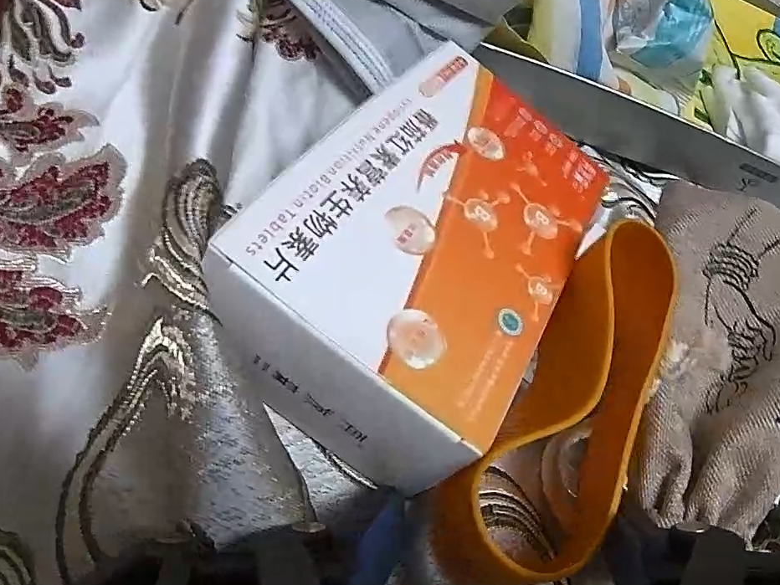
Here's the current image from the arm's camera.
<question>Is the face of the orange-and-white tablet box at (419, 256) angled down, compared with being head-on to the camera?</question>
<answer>nope</answer>
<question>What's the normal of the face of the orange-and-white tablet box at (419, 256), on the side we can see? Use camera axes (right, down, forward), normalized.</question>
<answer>(0.41, -0.47, -0.78)</answer>
